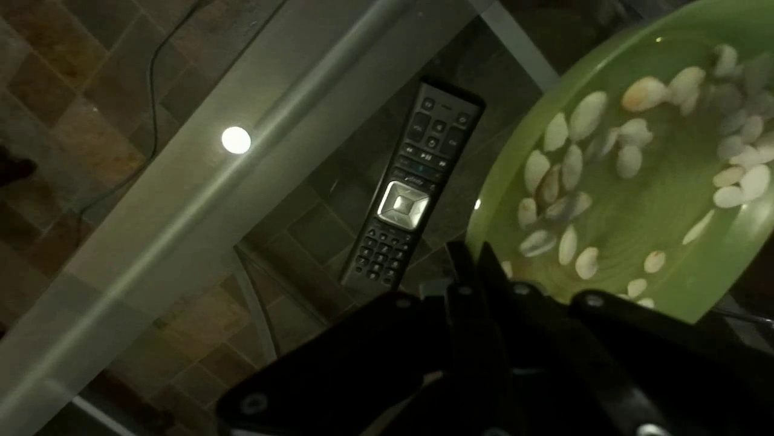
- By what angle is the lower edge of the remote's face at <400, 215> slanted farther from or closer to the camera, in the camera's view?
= Farther by 25 degrees.
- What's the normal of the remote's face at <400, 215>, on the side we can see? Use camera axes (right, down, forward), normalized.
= (-0.12, 0.42, -0.90)
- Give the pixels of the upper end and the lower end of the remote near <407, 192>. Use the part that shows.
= <450, 84> and <365, 297>
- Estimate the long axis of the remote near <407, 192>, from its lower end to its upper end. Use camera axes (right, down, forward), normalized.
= (0.33, -0.85, -0.42)
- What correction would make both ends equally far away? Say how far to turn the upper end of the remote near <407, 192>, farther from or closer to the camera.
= Turn it farther from the camera by 22 degrees.
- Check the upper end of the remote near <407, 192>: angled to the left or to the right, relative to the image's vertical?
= Right.
